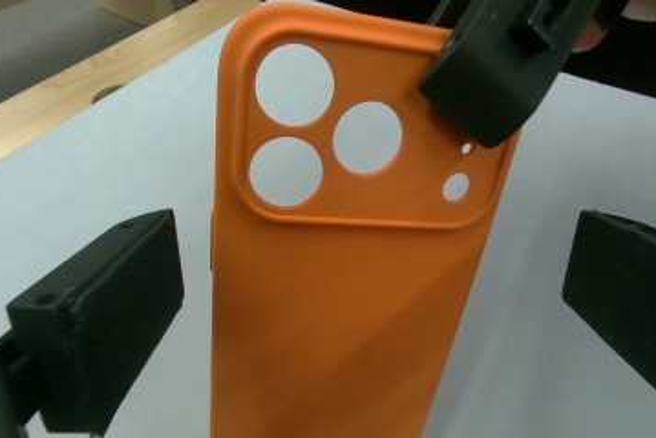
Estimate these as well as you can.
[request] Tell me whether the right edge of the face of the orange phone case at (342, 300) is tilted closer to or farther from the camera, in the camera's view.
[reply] Farther
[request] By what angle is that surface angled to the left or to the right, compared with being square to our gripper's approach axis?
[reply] 8° right
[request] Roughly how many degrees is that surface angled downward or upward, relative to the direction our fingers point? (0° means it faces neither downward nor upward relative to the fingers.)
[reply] 10° down
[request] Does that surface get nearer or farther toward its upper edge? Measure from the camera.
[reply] Nearer
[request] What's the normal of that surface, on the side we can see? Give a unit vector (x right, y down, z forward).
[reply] (0.13, 0.45, -0.88)
